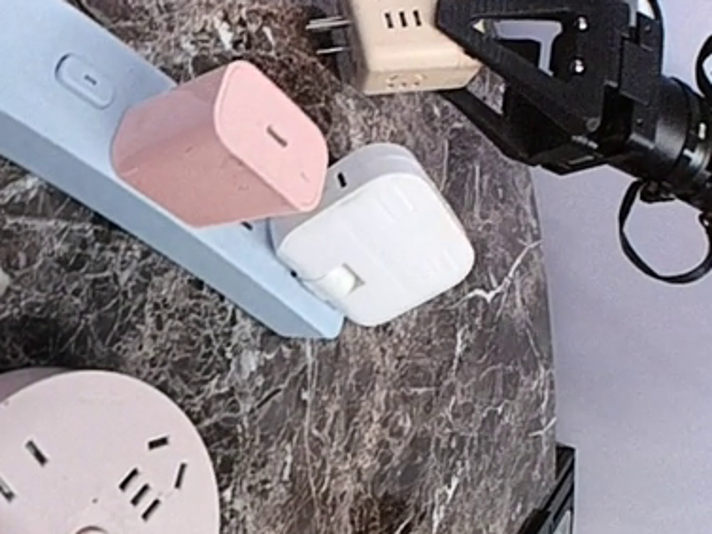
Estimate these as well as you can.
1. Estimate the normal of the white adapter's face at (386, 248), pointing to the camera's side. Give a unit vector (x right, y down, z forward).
(0.22, 0.72, -0.66)
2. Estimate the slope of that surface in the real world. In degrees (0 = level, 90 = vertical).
62°
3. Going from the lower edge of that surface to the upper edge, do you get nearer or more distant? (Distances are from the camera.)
nearer
